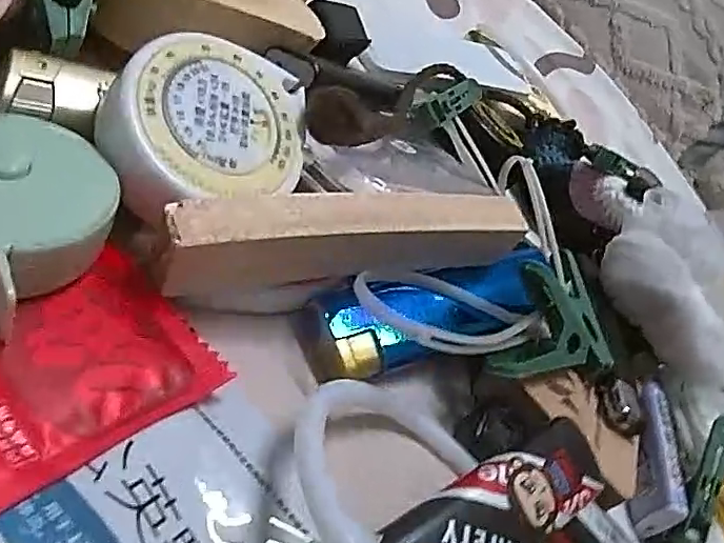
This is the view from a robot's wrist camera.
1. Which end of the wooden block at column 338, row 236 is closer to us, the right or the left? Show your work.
Ends: right column 523, row 230; left column 155, row 255
Axis, left to right (right, down, forward): [0.83, -0.07, 0.55]
Result: Left.
